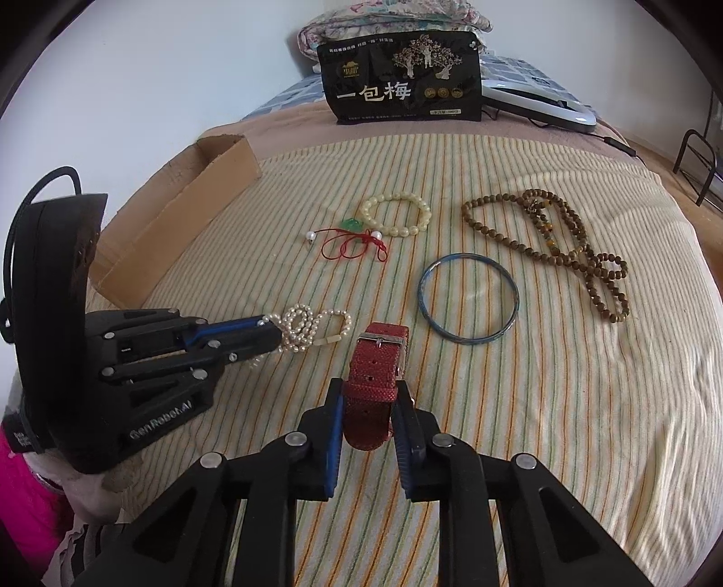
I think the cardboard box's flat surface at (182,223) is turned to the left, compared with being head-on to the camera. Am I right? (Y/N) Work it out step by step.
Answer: Normal (right, down, forward): x=0.84, y=0.44, z=-0.32
Result: N
